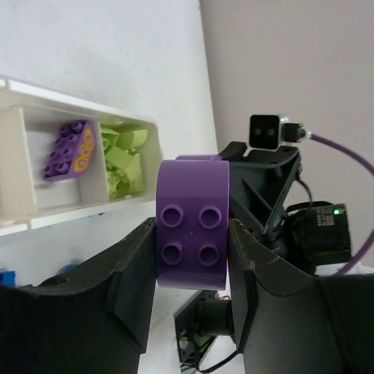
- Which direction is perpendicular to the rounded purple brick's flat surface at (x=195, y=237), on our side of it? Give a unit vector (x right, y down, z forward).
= [-0.12, -0.01, -0.99]
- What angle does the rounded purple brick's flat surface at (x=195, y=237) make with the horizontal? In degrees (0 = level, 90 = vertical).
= 72 degrees
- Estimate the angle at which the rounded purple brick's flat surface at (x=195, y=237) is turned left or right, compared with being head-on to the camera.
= left by 5 degrees
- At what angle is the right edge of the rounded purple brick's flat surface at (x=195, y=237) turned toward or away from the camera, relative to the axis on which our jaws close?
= toward by 2 degrees
